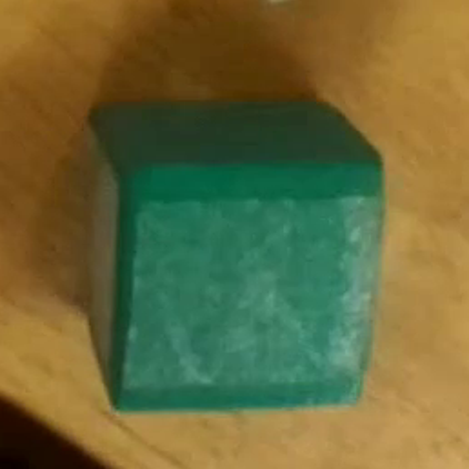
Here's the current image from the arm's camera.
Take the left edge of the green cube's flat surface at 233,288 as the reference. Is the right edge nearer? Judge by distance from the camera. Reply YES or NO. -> NO
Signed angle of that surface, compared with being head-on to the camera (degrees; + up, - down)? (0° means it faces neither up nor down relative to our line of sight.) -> -27
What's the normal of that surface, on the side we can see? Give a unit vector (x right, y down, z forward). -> [0.24, 0.41, -0.88]
